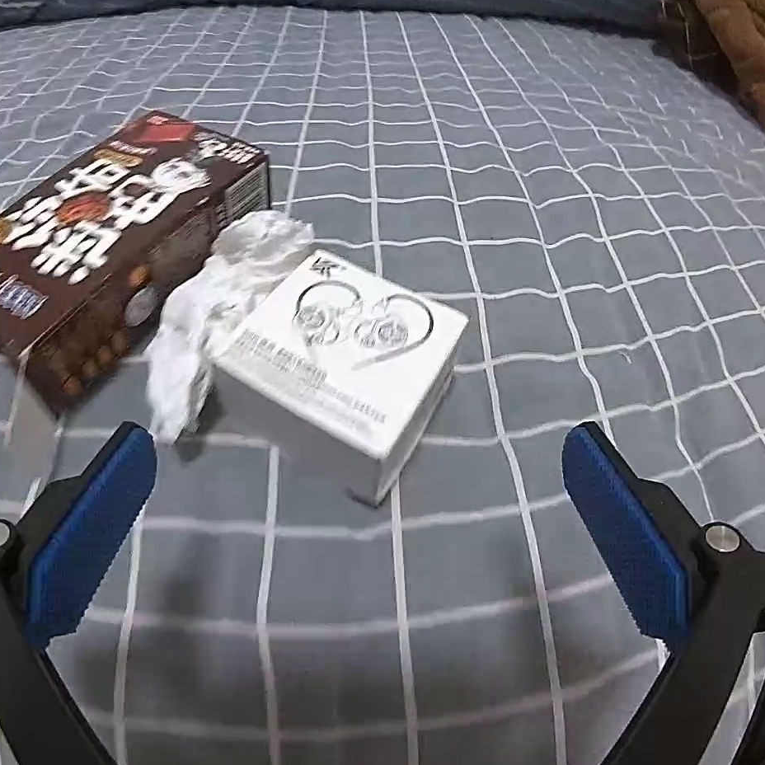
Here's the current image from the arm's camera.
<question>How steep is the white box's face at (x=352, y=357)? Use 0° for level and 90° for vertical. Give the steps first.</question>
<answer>Normal (right, down, forward): [0.11, -0.55, -0.83]
Up: [0.09, -0.56, -0.82]
Result: 1 degree</answer>
